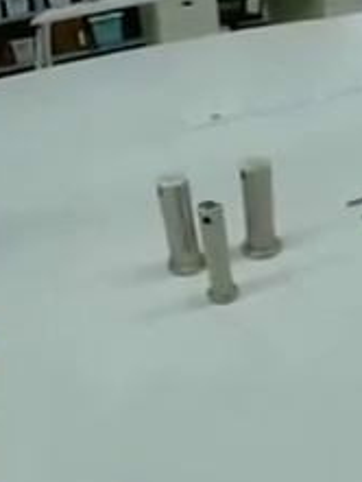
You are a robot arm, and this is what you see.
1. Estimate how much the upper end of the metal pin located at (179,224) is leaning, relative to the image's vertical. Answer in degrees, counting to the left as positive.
10
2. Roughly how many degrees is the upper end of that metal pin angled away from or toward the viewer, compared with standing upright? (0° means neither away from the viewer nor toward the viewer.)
away from the viewer by 1°
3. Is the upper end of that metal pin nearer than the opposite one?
yep
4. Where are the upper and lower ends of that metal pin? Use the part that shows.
(170,174) and (188,274)
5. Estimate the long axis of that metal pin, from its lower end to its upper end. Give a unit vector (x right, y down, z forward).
(-0.15, -0.83, -0.54)
